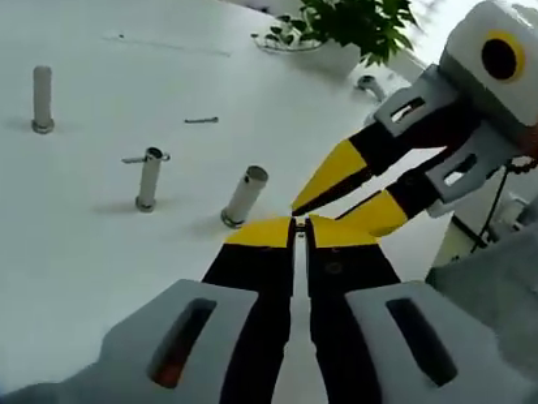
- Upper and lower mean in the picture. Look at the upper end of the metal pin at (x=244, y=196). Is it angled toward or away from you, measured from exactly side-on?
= toward me
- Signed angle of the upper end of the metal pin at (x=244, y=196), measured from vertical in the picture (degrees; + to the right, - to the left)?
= 29
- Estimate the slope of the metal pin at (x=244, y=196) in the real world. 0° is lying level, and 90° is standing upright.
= 89 deg
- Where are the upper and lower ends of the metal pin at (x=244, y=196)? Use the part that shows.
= (x=261, y=167) and (x=228, y=226)
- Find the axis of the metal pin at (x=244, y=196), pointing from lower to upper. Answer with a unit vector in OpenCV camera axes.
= (0.40, -0.63, -0.66)
